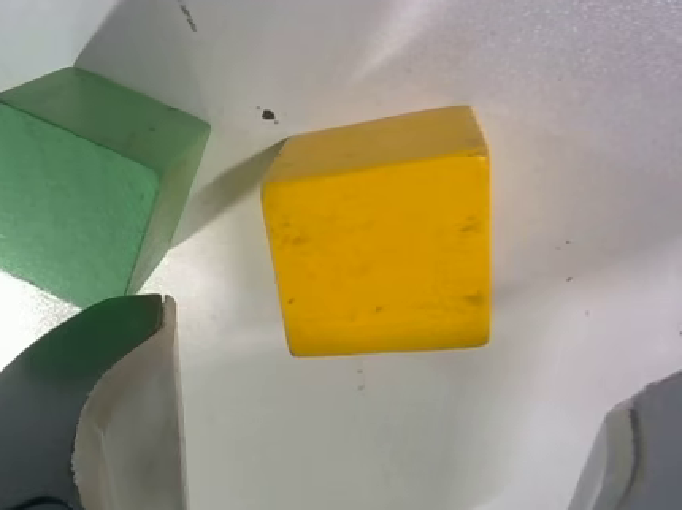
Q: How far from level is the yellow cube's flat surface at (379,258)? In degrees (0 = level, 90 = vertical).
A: 3 degrees
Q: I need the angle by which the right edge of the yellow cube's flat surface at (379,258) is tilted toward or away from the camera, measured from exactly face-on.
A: Toward by 2 degrees
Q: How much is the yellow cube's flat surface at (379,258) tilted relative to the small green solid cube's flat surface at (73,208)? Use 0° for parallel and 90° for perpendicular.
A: 1 degree
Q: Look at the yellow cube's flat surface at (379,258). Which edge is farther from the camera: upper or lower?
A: Lower
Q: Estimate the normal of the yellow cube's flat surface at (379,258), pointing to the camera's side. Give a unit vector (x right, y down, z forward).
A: [-0.08, 0.35, -0.93]
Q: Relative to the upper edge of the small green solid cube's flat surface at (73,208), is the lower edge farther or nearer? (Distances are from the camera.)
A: Farther
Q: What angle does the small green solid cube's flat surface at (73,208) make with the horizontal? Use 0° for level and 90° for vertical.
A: 3 degrees
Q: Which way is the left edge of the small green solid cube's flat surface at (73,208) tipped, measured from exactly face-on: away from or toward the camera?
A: Away
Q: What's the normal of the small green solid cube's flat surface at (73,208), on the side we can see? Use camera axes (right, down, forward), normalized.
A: [-0.10, 0.34, -0.93]
